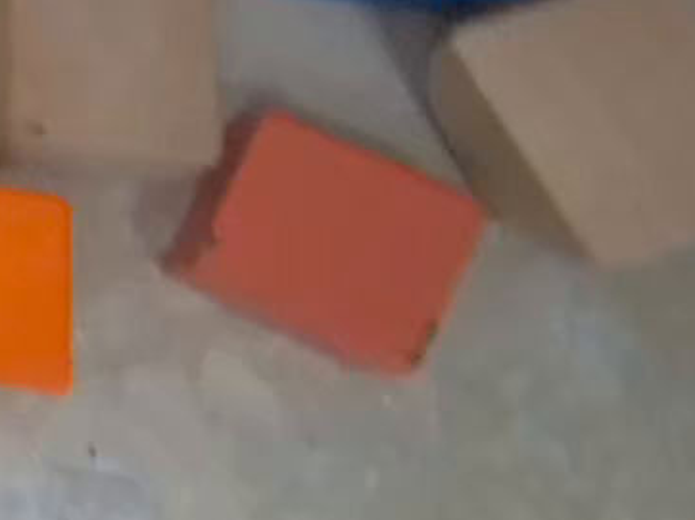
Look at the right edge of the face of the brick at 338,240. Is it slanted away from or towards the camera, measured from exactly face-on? away from the camera
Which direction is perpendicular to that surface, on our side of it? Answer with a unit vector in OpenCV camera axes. x=0.37, y=-0.08, z=-0.92
